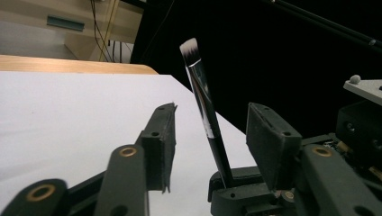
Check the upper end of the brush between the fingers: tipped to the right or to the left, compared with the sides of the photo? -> left
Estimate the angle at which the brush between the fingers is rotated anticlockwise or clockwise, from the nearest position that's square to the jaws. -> 16 deg anticlockwise
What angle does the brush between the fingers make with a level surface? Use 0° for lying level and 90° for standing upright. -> 49 deg
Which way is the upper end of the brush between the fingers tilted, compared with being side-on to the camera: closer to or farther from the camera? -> closer
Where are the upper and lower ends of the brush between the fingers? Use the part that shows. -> column 186, row 39 and column 229, row 187
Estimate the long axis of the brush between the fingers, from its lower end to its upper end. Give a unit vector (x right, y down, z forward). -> x=-0.28, y=-0.81, z=-0.51
